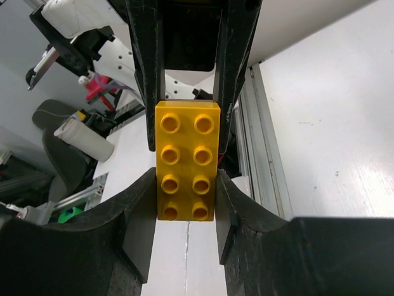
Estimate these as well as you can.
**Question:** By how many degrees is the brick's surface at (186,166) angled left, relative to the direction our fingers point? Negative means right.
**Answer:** -2

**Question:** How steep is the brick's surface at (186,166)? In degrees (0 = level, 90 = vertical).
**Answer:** 63°

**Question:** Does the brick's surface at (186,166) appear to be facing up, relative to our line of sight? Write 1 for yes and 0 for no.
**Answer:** 0

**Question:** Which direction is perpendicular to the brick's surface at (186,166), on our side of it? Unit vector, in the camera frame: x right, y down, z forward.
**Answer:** x=0.02, y=0.26, z=-0.97

